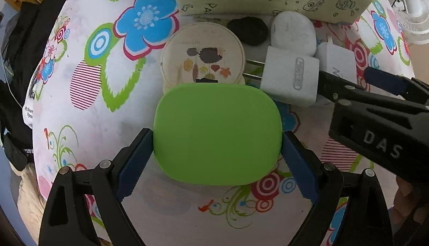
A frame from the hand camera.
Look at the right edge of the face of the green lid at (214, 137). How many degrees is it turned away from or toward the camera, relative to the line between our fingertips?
2° toward.
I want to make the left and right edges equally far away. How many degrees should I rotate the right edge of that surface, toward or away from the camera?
Turn it 2° away from the camera.
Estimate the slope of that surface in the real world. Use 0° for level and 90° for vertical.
3°.
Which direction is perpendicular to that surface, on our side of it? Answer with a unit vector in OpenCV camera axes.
x=-0.03, y=-0.03, z=-1.00
